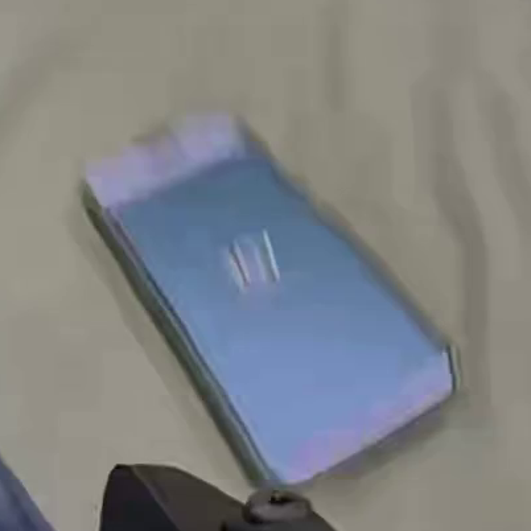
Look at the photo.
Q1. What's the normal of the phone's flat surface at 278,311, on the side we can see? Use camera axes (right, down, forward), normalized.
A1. (0.06, -0.66, -0.75)

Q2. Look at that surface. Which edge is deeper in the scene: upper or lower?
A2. The upper edge.

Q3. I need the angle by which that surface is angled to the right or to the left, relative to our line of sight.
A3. 6° to the right.

